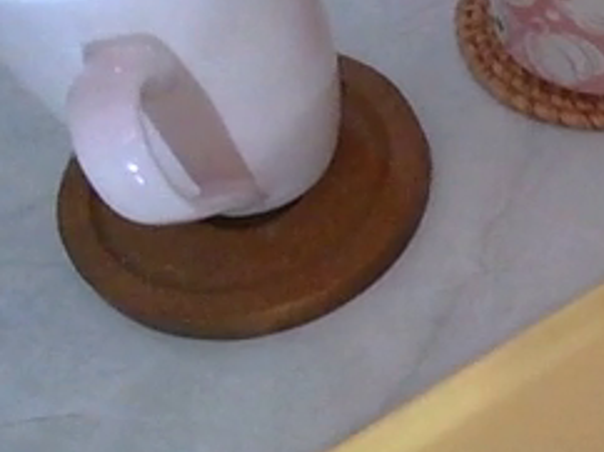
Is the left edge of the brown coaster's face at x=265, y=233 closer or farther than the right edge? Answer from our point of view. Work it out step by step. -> Normal (right, down, forward): [-0.29, -0.54, -0.79]
Result: Farther.
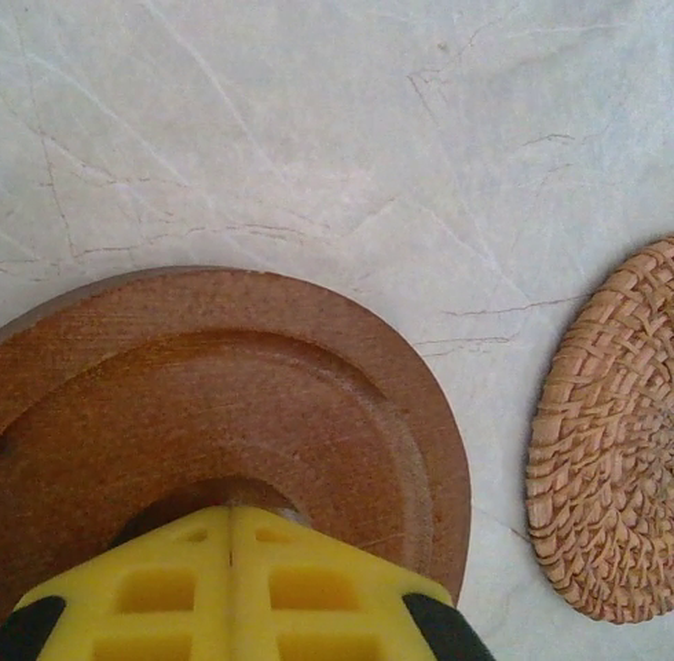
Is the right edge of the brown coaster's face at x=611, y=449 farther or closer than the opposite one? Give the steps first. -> Normal (right, down, forward): [0.56, 0.15, -0.81]
Result: Farther.
